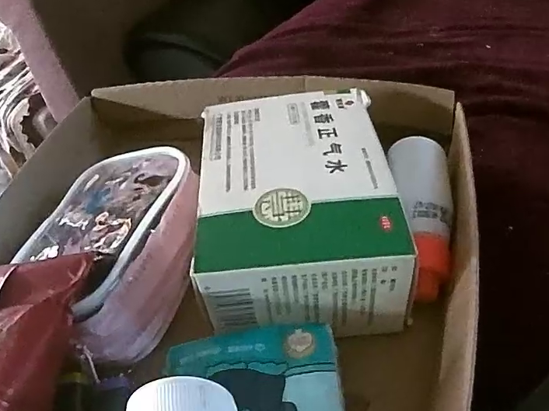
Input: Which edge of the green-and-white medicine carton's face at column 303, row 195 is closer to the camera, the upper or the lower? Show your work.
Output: Normal (right, down, forward): (-0.13, -0.72, -0.68)
Result: lower
